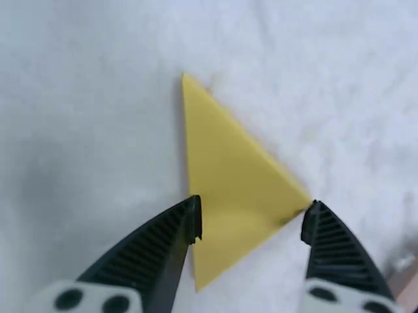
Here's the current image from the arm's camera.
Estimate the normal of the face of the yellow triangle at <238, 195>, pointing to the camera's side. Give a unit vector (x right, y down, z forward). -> x=-0.14, y=0.30, z=-0.94
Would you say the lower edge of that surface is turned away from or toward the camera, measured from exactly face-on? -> Away from the camera
